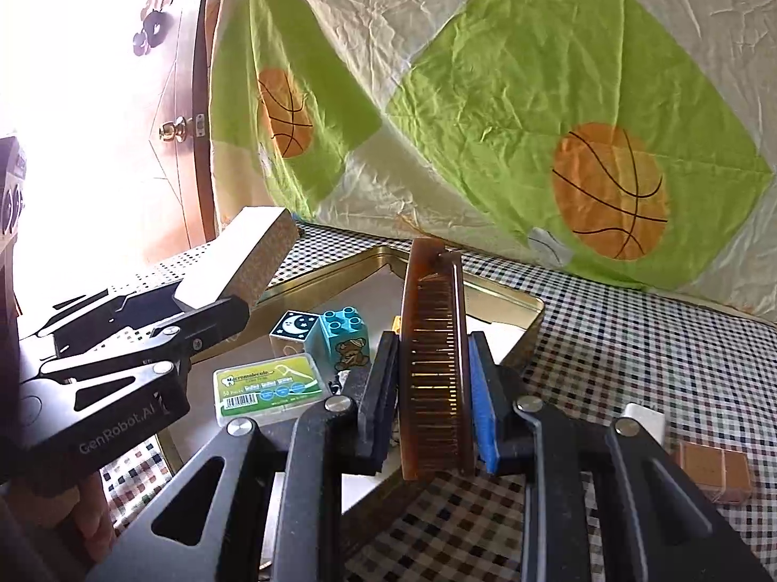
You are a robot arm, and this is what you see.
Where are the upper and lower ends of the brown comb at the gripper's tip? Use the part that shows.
(435, 238) and (439, 481)

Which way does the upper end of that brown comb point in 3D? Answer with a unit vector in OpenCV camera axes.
(0.07, -0.84, 0.54)

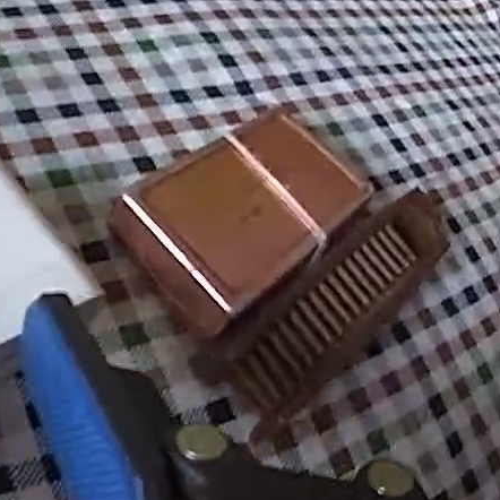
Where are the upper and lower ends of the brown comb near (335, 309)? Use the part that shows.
(435, 197) and (224, 412)

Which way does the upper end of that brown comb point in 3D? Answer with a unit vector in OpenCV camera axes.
(0.59, -0.42, 0.69)

